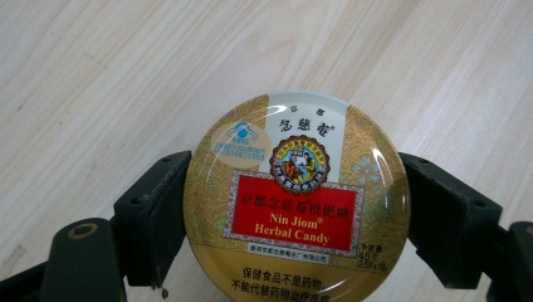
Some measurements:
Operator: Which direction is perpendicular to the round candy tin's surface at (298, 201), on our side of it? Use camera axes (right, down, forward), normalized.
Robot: x=-0.05, y=-0.07, z=-1.00
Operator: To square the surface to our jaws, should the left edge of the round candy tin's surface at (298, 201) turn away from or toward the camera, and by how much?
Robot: Turn it toward the camera by 3 degrees
